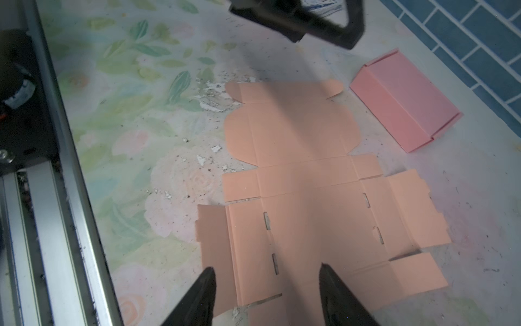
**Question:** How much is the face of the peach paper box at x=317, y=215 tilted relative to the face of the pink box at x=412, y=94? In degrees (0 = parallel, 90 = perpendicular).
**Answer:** 1 degree.

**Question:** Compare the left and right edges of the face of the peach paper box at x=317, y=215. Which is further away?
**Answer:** Right.

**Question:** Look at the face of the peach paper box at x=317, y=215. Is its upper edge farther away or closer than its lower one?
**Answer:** Farther away.

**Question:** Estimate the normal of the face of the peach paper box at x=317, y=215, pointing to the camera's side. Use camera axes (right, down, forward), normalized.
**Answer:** [0.15, -0.42, -0.89]

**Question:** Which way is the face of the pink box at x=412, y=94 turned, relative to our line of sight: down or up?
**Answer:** Up.

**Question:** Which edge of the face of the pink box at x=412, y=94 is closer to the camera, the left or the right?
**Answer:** Left.

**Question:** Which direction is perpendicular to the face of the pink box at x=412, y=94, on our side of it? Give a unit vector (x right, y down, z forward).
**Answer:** [0.16, -0.41, -0.90]

